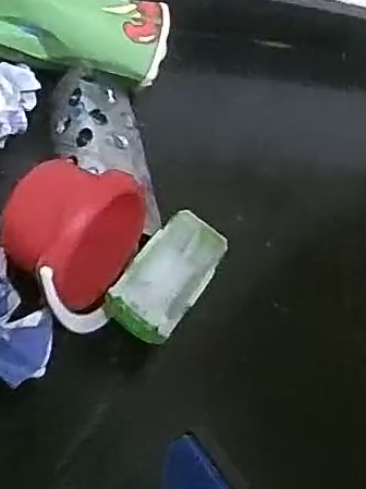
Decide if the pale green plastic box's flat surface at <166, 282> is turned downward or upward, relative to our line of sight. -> Up
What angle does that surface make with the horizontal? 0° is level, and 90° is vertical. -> 4 degrees
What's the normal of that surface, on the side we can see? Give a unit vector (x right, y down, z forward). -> [0.44, -0.58, -0.68]
